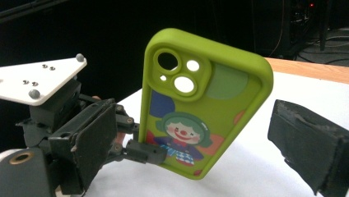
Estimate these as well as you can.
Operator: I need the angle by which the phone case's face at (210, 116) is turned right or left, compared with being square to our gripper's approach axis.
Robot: 20° left
